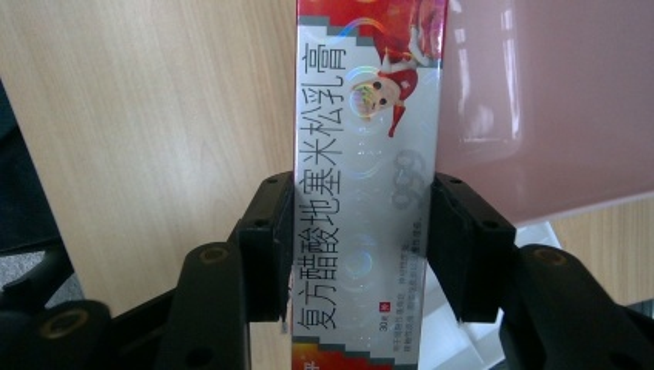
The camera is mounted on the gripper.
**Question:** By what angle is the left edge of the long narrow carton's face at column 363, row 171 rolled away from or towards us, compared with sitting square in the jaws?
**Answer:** 1 degree away

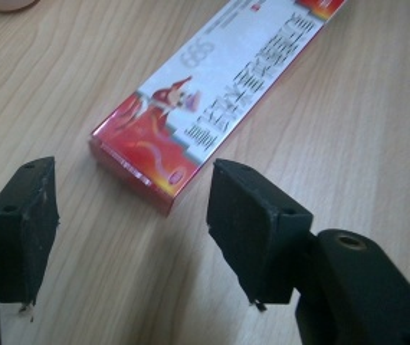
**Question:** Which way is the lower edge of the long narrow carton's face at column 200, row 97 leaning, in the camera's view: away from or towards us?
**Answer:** towards

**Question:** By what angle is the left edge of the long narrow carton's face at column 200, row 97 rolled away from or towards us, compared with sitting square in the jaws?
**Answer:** 3 degrees away

